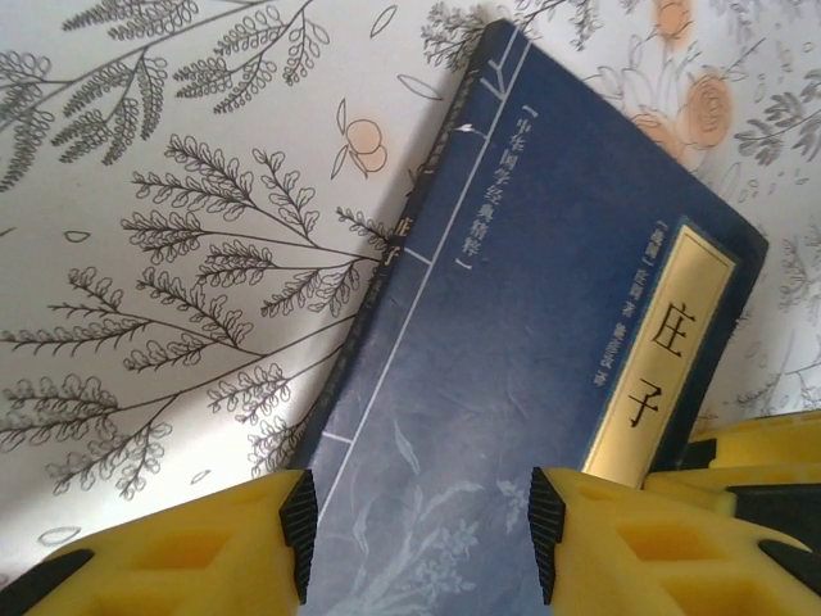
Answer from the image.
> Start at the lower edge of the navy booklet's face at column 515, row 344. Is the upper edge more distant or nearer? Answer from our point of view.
nearer
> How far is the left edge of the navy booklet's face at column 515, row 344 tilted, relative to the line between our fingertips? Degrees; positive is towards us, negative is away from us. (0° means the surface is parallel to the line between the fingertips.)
26
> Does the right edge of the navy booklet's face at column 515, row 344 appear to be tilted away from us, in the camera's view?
yes
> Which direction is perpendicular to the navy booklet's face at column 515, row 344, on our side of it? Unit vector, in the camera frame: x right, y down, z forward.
(0.42, 0.09, -0.90)
